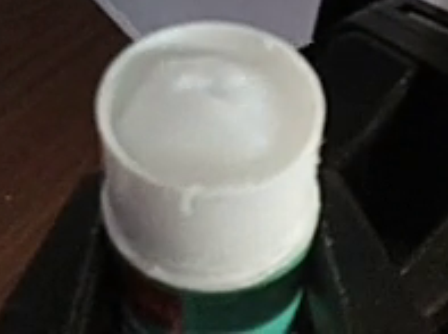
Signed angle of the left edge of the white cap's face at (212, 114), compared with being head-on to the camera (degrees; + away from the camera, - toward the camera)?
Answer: 2
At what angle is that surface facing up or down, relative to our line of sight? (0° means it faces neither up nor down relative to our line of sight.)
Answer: 31 degrees up
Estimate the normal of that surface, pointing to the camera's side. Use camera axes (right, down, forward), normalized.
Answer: [-0.02, -0.46, -0.89]
